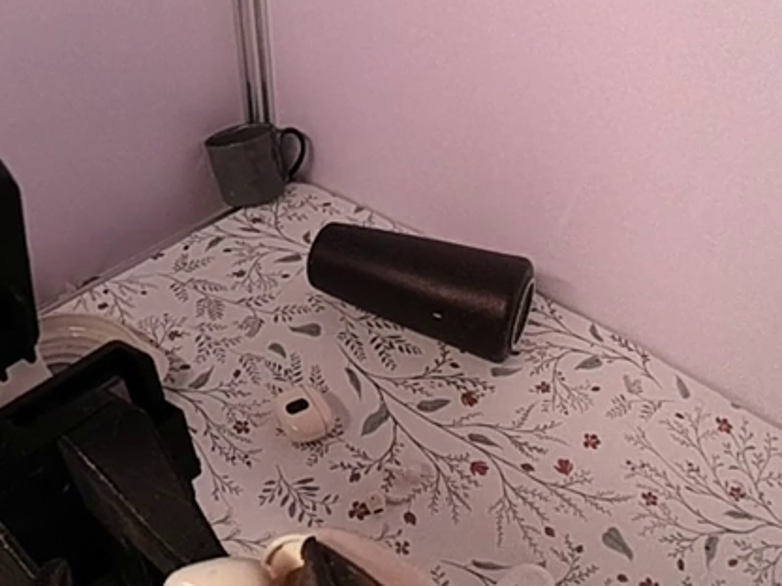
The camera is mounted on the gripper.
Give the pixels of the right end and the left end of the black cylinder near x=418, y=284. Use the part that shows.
x=525, y=320 and x=311, y=248
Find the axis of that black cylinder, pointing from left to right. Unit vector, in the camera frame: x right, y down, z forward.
[0.87, 0.30, -0.40]
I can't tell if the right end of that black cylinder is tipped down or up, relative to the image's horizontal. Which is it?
Down
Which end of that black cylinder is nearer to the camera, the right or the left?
Right
